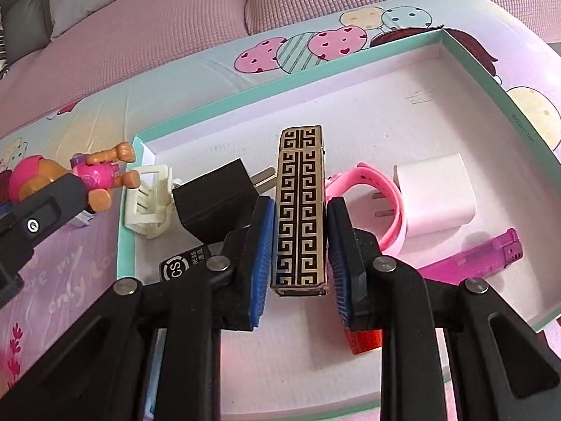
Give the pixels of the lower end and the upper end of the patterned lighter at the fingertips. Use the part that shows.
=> <300, 296> and <299, 126>
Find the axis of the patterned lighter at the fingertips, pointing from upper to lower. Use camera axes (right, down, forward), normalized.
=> (-0.03, 0.86, -0.52)
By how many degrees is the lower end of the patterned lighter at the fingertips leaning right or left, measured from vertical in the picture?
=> 0°
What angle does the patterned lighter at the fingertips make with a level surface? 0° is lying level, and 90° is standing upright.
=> 7°
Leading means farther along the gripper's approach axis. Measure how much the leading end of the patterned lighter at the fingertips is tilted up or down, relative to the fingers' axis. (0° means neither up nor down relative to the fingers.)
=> 28° up
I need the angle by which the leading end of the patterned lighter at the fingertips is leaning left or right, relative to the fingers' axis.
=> 0°
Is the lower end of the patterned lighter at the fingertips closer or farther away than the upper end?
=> Closer
